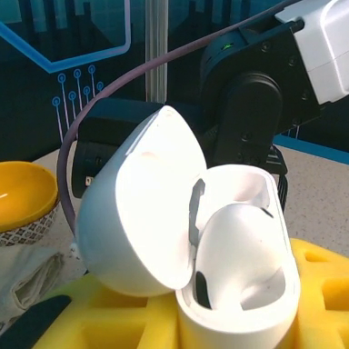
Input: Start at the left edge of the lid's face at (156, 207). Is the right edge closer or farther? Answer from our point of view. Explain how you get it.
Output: Normal (right, down, forward): (0.82, -0.40, -0.40)
Result: farther
